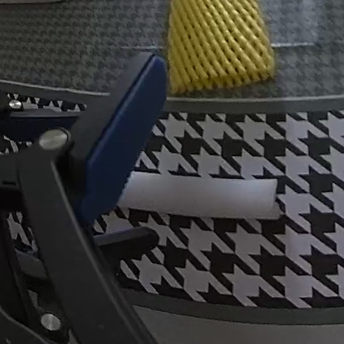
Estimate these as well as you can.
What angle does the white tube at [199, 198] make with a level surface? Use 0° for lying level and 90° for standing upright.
1°
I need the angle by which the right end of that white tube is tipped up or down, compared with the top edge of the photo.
6° down
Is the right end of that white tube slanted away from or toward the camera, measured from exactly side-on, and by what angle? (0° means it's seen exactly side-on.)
20° toward the camera
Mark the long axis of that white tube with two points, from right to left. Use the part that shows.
[280, 202] and [118, 186]
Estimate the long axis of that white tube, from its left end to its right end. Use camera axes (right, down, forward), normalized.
x=0.92, y=0.06, z=-0.39
